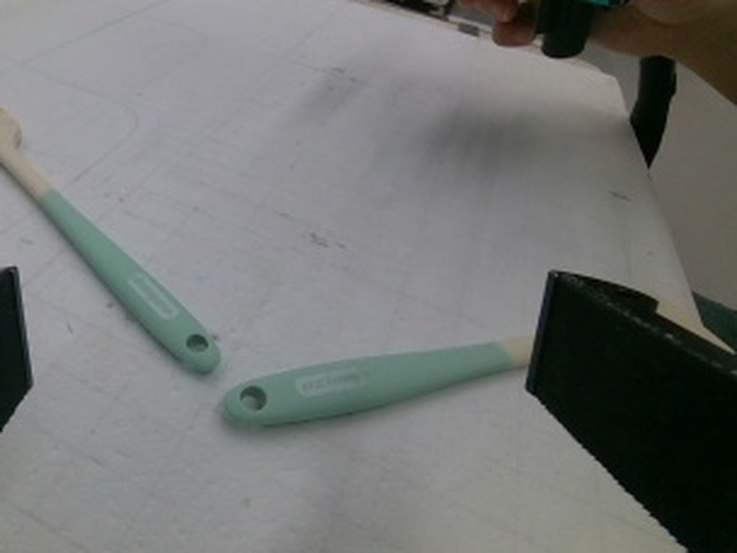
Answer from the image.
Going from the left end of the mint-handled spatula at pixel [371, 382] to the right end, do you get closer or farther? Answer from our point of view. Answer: Farther.
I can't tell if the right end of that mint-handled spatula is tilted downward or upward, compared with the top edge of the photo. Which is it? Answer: Up.
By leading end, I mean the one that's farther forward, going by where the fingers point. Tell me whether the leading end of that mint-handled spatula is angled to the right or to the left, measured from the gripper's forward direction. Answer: Right.
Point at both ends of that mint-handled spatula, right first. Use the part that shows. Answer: [535, 350] and [225, 410]
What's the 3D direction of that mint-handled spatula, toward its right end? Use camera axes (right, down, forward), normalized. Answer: x=0.82, y=-0.09, z=0.57
